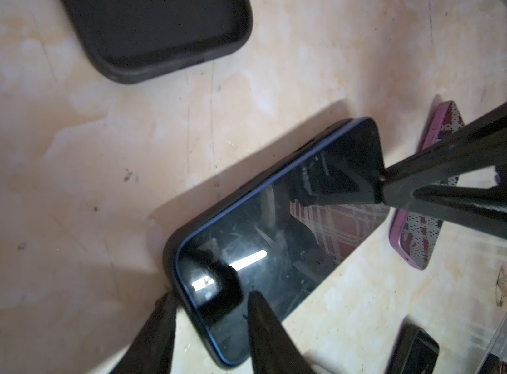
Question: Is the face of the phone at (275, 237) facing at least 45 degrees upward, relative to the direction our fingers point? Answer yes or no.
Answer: No

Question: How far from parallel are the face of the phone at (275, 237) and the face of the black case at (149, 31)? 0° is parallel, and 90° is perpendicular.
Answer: 4 degrees

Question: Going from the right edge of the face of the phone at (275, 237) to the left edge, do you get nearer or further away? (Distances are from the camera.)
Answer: Nearer

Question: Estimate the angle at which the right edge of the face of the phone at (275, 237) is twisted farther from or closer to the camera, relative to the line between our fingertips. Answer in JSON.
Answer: {"direction": "farther", "degrees": 23}

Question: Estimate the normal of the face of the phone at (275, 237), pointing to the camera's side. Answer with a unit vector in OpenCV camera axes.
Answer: (0.58, 0.06, -0.81)

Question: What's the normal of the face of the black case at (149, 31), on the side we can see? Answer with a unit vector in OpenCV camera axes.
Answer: (0.62, 0.10, -0.78)

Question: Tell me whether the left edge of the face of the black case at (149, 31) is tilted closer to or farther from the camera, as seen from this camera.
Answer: Closer

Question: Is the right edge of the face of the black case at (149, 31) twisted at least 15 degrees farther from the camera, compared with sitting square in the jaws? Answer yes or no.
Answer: Yes

